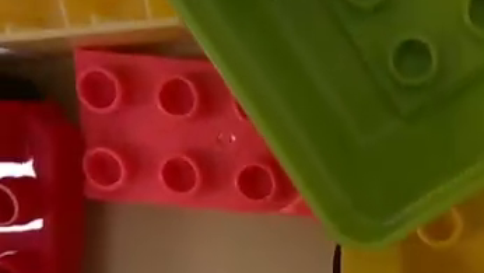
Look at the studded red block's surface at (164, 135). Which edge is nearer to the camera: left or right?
the right edge
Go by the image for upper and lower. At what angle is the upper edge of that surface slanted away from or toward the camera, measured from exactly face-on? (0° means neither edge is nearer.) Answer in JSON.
{"direction": "toward", "degrees": 7}
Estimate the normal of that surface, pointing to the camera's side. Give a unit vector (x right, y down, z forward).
x=-0.36, y=0.10, z=-0.93
